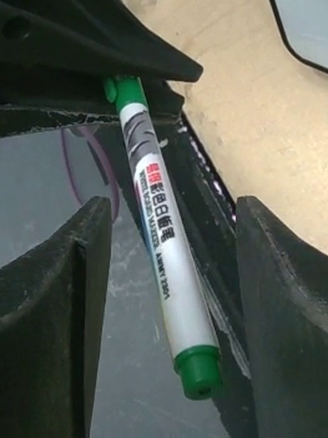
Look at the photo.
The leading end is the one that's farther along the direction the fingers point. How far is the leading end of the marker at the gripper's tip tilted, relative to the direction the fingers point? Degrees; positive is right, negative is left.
-12

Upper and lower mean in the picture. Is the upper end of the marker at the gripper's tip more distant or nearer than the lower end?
more distant

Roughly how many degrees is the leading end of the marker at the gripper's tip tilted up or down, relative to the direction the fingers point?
down by 14 degrees

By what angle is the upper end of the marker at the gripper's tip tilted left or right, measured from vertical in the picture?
left by 14 degrees

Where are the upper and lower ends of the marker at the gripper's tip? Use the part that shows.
[124, 75] and [206, 398]

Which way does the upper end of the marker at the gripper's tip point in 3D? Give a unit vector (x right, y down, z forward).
x=-0.18, y=-0.70, z=0.69

